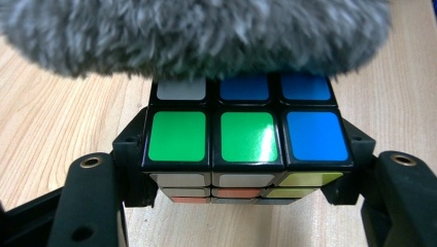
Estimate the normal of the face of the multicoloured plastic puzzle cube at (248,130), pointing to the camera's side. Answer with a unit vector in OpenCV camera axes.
(-0.01, -0.40, -0.92)
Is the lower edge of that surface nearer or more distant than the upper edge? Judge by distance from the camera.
nearer
